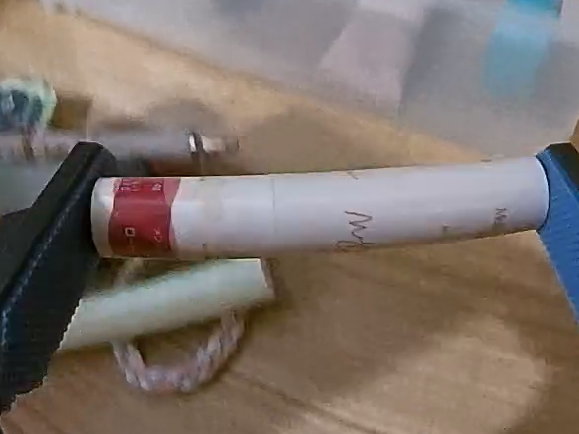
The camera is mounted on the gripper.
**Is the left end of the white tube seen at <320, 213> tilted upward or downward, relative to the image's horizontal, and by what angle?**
downward by 4 degrees

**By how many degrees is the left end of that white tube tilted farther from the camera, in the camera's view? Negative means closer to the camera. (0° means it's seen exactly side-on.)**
-5

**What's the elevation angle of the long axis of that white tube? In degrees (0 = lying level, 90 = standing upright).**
8 degrees

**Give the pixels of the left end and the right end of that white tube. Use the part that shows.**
<90, 218> and <548, 187>

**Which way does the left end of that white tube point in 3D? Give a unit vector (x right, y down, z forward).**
x=-1.00, y=0.06, z=-0.02

